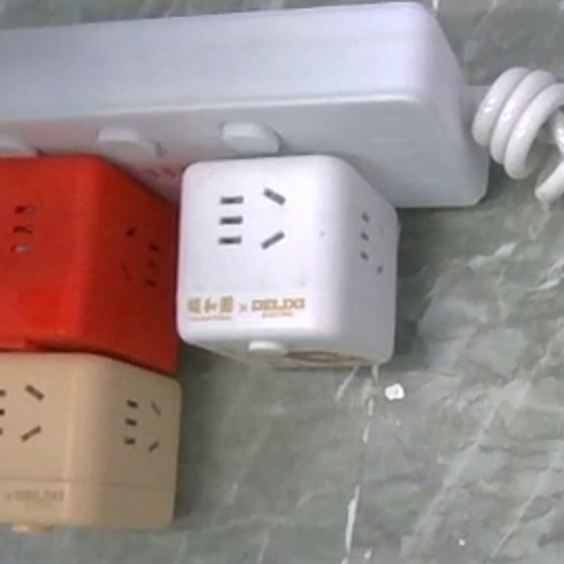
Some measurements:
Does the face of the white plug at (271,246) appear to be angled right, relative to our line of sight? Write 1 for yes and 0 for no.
0
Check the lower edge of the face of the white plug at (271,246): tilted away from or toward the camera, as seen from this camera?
toward
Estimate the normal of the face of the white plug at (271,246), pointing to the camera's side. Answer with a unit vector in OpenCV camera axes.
[-0.42, -0.22, -0.88]
